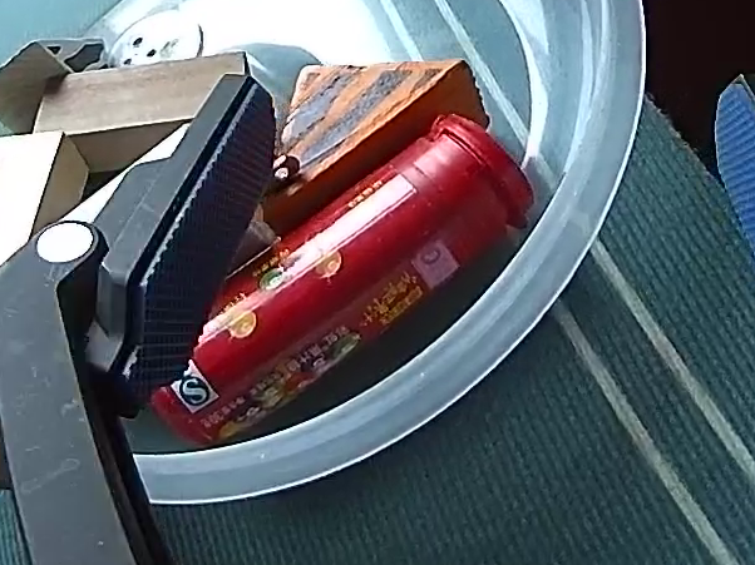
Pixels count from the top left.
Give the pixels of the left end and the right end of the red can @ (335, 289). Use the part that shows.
(162, 419) and (502, 147)
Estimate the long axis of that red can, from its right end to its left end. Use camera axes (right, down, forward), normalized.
[-0.75, 0.66, 0.01]
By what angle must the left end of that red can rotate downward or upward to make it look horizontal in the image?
Turn it upward by 39 deg
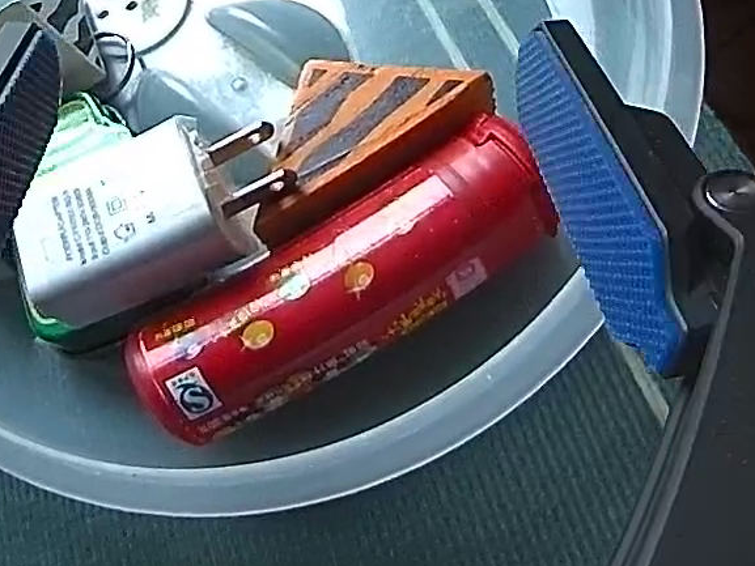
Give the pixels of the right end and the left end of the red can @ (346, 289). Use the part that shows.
(537, 154) and (142, 402)
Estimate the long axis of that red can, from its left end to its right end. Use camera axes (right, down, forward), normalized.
[0.82, -0.57, 0.04]
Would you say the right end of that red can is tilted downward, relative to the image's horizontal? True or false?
False
